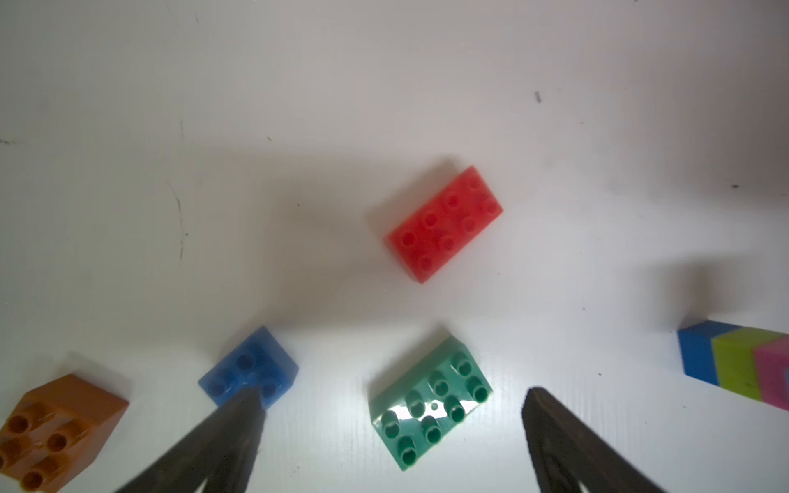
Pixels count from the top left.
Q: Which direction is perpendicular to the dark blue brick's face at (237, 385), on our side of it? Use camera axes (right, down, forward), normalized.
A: (0.24, -0.08, -0.97)
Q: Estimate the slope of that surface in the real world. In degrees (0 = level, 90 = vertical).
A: 5°
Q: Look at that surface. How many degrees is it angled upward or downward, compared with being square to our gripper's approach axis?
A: up by 32°
